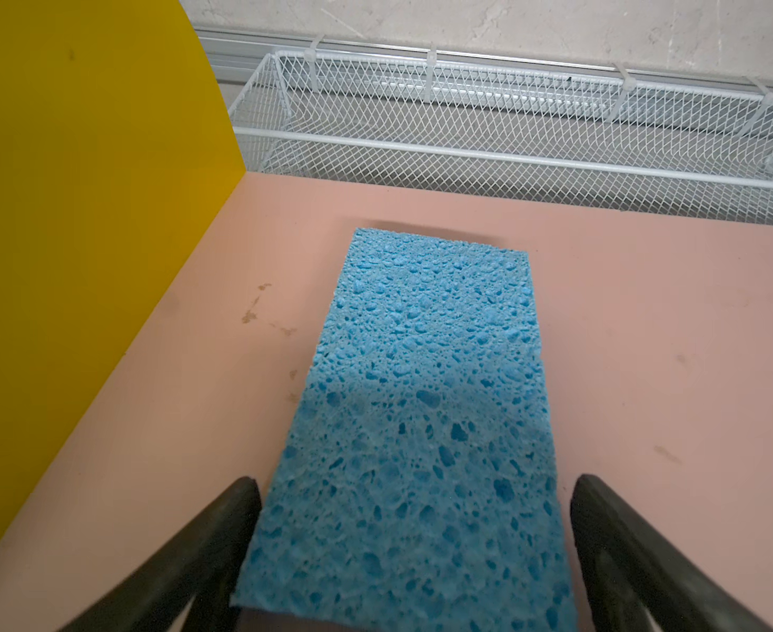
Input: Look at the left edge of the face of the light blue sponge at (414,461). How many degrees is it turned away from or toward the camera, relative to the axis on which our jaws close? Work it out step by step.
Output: Normal (right, down, forward): x=0.00, y=-0.61, z=-0.79
Line between the fingertips: x=1.00, y=0.00, z=-0.07
Result: toward the camera by 3°
